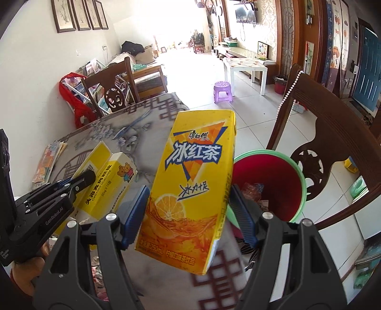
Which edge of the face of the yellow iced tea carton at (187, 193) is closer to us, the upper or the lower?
The lower edge

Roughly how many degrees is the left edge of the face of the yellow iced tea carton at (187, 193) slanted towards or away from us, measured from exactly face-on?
20 degrees away from us

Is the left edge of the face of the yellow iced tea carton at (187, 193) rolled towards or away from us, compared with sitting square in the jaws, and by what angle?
19 degrees away from us

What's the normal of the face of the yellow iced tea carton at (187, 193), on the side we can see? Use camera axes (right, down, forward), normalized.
(-0.31, -0.43, -0.85)

